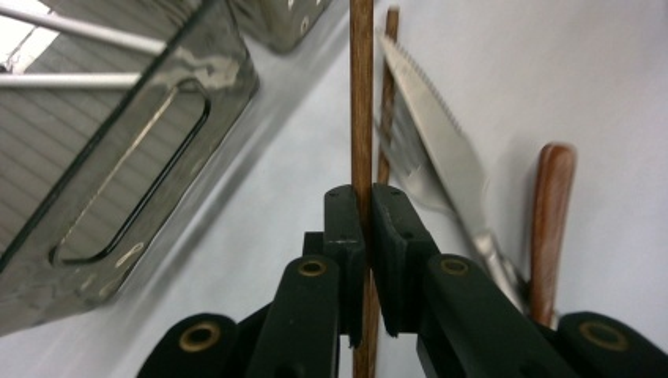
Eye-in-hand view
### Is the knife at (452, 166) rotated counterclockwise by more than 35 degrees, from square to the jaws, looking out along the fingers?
no

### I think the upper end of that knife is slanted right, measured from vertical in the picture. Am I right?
no

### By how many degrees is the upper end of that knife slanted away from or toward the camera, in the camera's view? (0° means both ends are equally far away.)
away from the camera by 1 degree

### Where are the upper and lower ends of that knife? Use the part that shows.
(390, 27) and (518, 314)

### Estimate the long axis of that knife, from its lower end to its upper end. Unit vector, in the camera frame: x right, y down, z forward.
x=-0.38, y=-0.92, z=0.08

